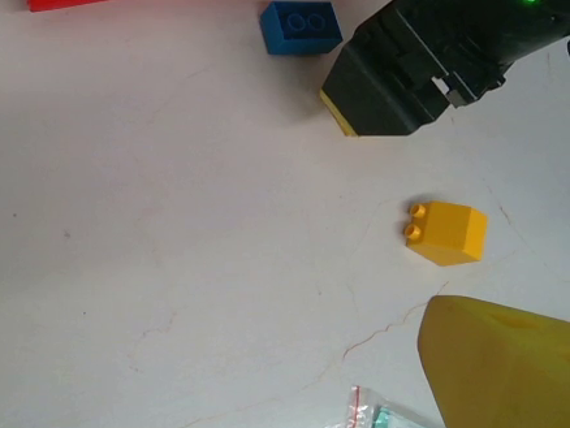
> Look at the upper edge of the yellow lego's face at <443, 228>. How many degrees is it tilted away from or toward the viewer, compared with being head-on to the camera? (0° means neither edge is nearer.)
Away from the viewer by 24°.
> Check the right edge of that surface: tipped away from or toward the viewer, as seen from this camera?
Toward the viewer.
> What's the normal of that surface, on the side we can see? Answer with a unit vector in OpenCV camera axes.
[-0.42, -0.42, -0.80]
